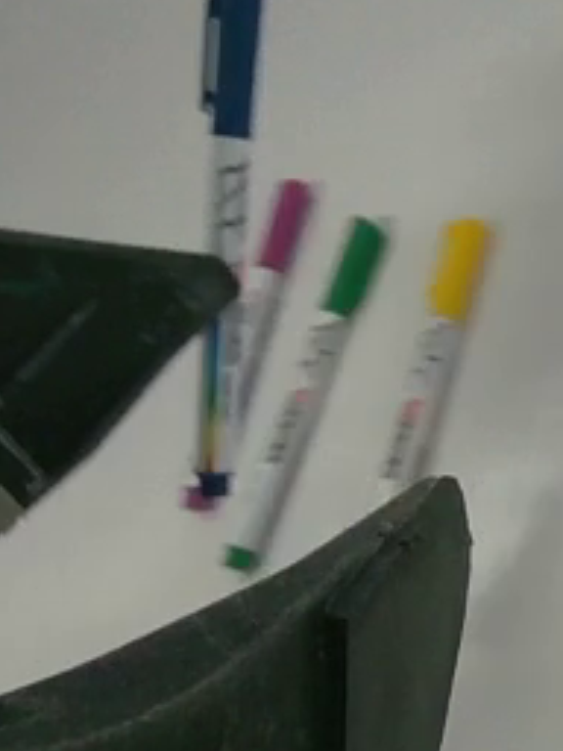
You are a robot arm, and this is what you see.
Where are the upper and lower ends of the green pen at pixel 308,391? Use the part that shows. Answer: 374,220 and 239,569
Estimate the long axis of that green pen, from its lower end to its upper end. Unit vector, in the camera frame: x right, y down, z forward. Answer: [0.34, -0.91, 0.25]
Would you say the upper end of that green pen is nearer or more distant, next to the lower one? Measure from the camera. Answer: More distant
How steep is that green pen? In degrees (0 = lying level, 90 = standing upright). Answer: 0 degrees
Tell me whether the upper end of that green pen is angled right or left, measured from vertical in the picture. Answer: Right
